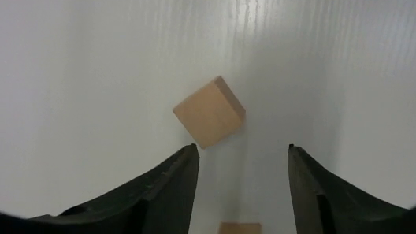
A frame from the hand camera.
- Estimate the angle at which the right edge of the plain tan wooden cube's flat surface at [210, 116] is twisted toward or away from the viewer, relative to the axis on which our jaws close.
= Toward the viewer by 6 deg
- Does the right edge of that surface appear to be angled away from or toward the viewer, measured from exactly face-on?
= Toward the viewer
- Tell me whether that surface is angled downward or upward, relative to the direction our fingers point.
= Upward
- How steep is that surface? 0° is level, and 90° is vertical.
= 5 deg
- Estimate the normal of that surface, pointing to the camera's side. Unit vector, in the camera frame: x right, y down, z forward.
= [-0.24, 0.18, -0.95]
